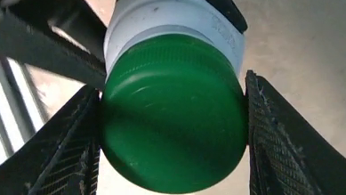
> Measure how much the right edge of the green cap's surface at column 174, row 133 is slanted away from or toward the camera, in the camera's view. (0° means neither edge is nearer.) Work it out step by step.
Normal (right, down, forward): x=-0.03, y=0.51, z=-0.86
Result: 2 degrees toward the camera.
